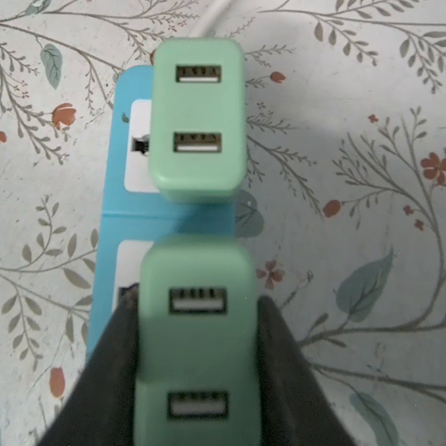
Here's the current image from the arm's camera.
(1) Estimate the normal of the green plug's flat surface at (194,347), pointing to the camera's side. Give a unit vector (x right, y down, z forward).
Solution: [0.11, 0.04, -0.99]
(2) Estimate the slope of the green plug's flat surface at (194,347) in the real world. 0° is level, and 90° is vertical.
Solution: 6 degrees
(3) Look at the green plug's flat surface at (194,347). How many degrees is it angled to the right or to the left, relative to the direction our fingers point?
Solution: 3 degrees to the right
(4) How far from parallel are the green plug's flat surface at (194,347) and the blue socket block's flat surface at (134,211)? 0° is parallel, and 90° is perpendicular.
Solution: 6 degrees
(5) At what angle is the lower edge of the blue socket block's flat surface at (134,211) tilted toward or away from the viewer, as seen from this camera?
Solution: 3 degrees toward the viewer
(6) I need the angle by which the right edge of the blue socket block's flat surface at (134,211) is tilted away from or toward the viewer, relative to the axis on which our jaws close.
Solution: 3 degrees toward the viewer
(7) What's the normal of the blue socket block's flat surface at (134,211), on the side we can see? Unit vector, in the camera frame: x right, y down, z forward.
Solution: [0.01, -0.01, -1.00]
